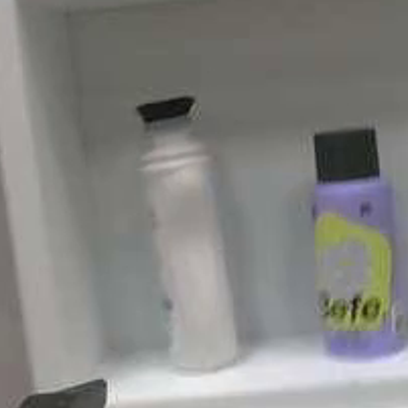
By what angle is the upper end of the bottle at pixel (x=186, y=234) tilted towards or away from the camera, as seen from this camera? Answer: Towards the camera by 7 degrees.
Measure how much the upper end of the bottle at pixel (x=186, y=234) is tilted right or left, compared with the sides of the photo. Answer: Left by 9 degrees.
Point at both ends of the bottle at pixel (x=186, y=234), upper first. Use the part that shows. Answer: (x=164, y=100) and (x=208, y=369)
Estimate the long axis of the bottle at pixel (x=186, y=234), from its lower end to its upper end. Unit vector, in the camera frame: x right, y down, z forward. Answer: x=-0.16, y=-0.98, z=-0.08
